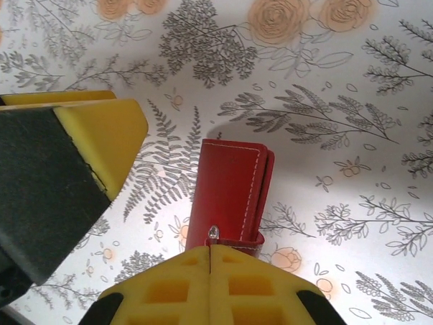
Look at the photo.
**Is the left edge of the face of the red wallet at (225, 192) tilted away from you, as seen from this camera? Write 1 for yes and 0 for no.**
1

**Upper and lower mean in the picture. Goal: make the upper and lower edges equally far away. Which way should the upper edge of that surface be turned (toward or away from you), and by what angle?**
Turn it 4 degrees toward me

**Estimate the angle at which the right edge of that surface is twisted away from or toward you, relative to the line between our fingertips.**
53 degrees toward me

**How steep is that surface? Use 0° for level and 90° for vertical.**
30 degrees

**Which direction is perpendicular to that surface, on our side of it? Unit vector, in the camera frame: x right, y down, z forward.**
(-0.77, -0.11, -0.62)

